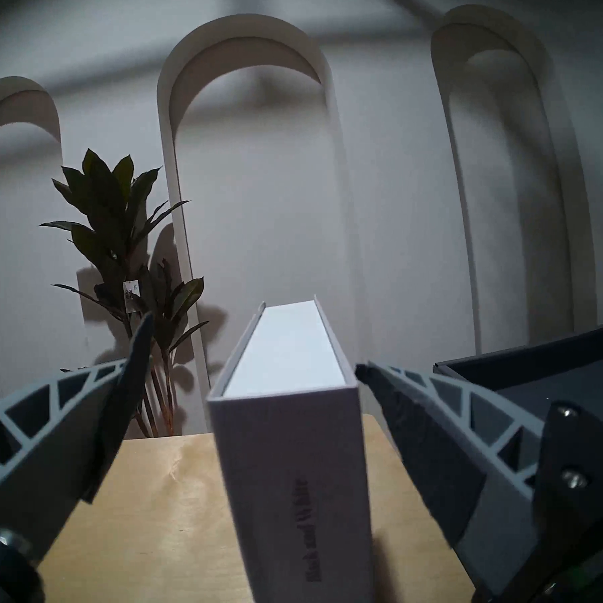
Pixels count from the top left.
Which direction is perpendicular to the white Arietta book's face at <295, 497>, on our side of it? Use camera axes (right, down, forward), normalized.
[0.04, 0.16, -0.99]
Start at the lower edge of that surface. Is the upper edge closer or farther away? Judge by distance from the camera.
Closer
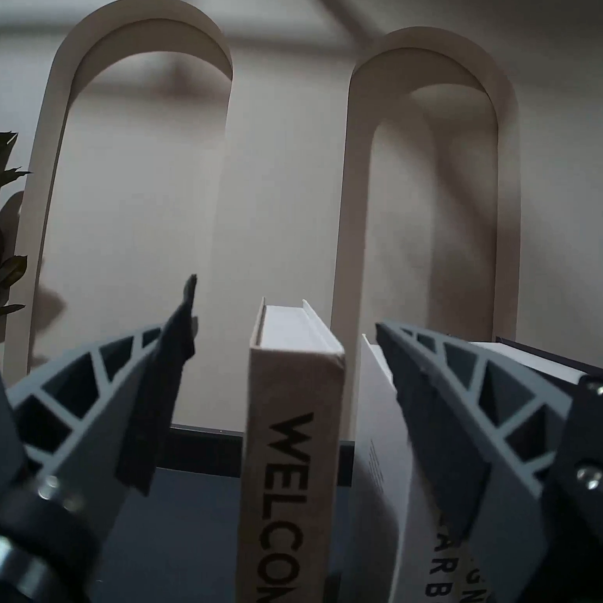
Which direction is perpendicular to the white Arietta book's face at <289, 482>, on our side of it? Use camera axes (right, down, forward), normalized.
[0.08, 0.12, -0.99]
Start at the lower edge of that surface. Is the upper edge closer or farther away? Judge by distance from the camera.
Closer
